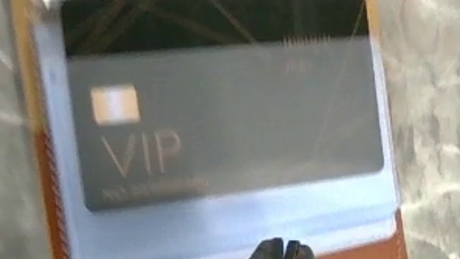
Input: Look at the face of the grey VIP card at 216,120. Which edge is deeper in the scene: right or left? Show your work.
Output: Normal (right, down, forward): (0.30, -0.04, -0.95)
Result: Right
